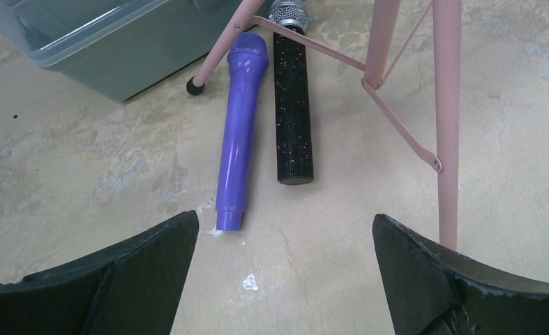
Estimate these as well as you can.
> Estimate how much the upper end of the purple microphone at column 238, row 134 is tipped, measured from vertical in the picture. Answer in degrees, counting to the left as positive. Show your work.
Ends: upper column 251, row 32; lower column 226, row 230
Result: -7
